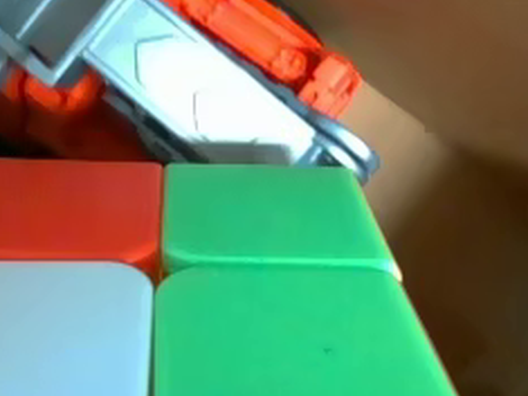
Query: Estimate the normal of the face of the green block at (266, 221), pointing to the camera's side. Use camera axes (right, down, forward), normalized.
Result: (0.09, -0.84, -0.53)
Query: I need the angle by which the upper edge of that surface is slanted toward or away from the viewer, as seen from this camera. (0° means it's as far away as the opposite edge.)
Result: 56° away.
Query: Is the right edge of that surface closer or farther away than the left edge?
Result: Farther away.
